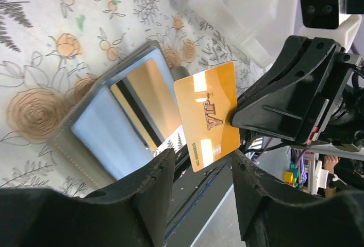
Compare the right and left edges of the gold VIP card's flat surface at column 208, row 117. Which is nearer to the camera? The left edge.
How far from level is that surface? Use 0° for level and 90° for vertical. 25°.
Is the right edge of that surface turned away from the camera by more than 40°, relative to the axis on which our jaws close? No.
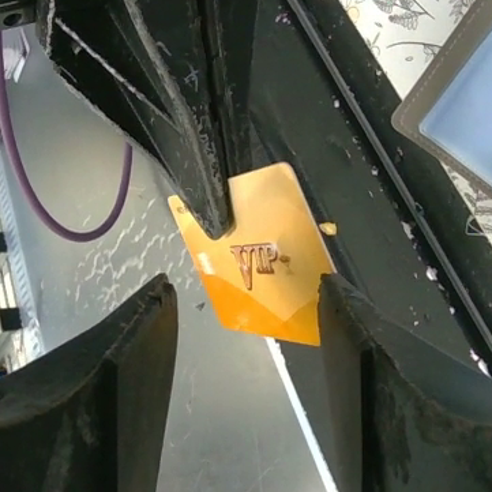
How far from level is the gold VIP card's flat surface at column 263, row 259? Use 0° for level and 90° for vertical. 21°.
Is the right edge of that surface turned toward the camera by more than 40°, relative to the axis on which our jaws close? Yes.
